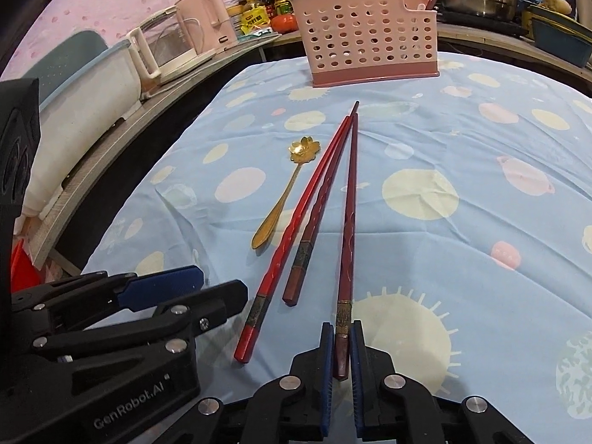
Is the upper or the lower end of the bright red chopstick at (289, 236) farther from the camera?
Upper
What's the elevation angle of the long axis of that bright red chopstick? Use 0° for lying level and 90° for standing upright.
1 degree
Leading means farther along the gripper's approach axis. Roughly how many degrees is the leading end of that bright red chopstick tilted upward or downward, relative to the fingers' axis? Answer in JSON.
{"direction": "up", "degrees": 46}
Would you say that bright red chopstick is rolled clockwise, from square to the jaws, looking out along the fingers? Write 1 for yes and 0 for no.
1
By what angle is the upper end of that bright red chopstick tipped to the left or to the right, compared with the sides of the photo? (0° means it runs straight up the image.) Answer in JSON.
{"direction": "right", "degrees": 24}
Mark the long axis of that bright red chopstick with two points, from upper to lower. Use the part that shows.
(349, 114) and (240, 362)
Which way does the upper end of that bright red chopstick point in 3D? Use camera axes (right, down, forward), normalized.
(0.34, -0.76, 0.56)
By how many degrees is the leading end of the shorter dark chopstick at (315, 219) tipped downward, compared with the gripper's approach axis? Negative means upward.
-45
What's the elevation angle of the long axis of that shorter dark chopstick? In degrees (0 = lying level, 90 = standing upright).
2 degrees
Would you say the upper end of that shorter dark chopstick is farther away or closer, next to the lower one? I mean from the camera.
Farther away
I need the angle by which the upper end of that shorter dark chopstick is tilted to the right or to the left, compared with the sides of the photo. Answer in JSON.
{"direction": "right", "degrees": 18}
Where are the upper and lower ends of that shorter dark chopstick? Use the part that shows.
(345, 134) and (288, 305)
